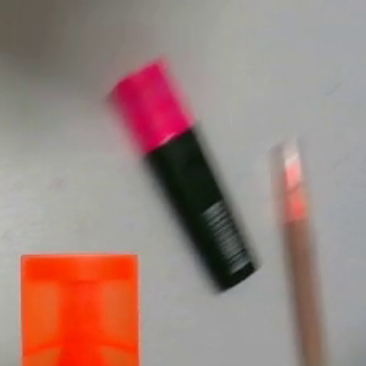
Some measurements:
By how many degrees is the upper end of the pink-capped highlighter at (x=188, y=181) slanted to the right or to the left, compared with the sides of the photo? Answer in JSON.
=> {"direction": "left", "degrees": 27}
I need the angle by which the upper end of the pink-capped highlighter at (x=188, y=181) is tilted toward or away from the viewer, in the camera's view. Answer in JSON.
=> {"direction": "toward", "degrees": 3}
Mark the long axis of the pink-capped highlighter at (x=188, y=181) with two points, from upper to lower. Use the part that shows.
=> (x=133, y=73) and (x=240, y=281)
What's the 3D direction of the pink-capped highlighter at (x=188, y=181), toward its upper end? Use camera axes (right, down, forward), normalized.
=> [-0.48, -0.87, -0.05]
